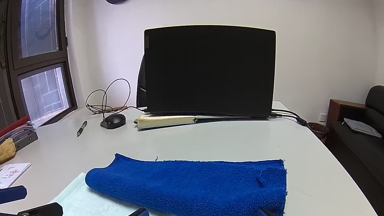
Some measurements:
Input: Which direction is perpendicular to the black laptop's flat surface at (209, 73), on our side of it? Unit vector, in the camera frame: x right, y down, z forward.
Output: x=-0.11, y=0.23, z=-0.97
